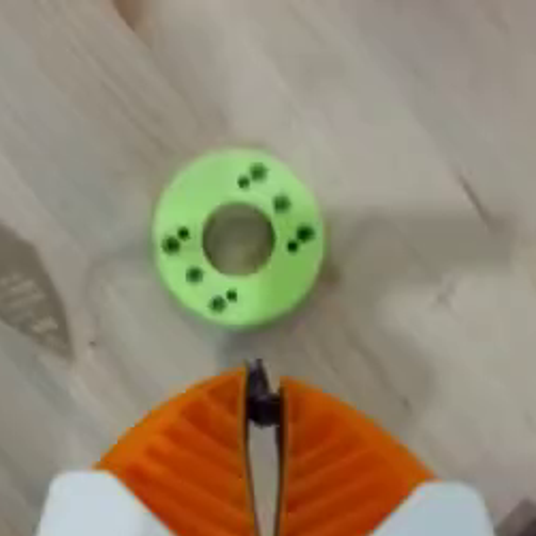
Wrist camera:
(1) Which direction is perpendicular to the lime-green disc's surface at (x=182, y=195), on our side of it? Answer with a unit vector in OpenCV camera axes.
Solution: [0.01, 0.09, -1.00]
